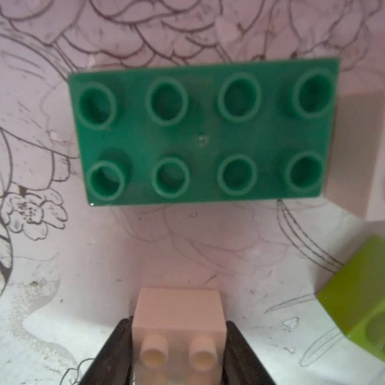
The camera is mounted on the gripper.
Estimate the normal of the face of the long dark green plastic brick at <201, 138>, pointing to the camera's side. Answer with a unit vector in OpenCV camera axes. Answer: (0.03, 0.28, -0.96)
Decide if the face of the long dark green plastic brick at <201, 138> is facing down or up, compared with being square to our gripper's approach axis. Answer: Up
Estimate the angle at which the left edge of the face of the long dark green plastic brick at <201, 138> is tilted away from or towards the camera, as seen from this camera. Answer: Towards the camera by 4 deg
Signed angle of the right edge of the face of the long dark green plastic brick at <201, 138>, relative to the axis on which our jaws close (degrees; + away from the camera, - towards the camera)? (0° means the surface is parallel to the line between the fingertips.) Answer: -1
